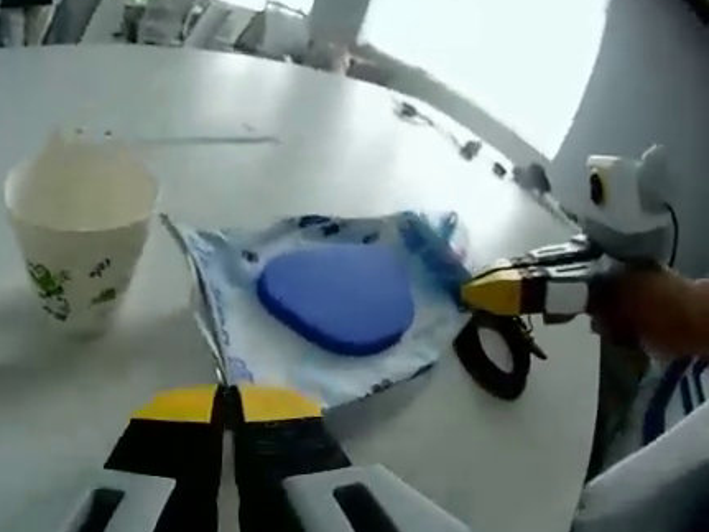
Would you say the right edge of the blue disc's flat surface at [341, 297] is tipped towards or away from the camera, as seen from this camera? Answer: away from the camera
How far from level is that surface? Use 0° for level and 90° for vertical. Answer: 1 deg
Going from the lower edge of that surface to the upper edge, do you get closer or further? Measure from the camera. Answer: further
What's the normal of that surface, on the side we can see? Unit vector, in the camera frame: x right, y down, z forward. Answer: [0.45, -0.70, -0.56]
